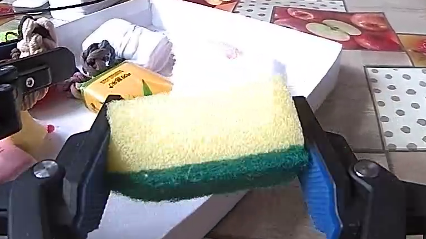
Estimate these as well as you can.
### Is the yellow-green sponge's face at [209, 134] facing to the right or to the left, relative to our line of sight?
left

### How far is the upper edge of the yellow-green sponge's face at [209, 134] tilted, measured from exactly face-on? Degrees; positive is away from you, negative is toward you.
23

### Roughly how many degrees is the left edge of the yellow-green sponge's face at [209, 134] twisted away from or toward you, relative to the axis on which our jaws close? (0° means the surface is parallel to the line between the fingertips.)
away by 9°

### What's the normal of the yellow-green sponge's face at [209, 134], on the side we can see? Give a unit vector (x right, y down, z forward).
(-0.13, -0.43, -0.89)

